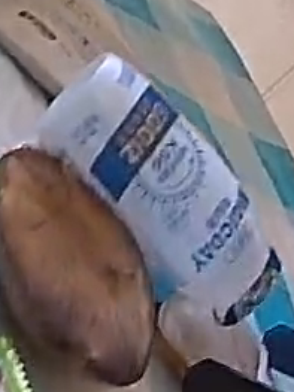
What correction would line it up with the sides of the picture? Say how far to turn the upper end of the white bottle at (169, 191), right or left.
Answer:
Turn it right by 36°
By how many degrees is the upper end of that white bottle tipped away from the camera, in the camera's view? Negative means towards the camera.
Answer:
-17
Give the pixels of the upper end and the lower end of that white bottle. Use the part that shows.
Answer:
(80, 73) and (251, 313)
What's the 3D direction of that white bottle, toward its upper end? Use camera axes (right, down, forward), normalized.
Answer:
[-0.59, -0.76, -0.27]
